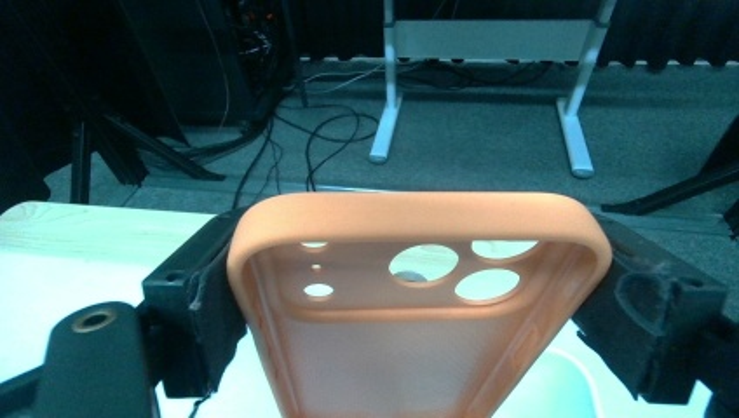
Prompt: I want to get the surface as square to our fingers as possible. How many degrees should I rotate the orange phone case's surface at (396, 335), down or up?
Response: turn it 22 degrees up

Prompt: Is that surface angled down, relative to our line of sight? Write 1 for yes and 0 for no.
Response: 1

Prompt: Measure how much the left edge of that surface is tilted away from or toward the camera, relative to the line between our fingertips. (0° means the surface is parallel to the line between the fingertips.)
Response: 0 degrees

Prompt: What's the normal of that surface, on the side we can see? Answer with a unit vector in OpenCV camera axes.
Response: x=0.01, y=0.64, z=-0.77

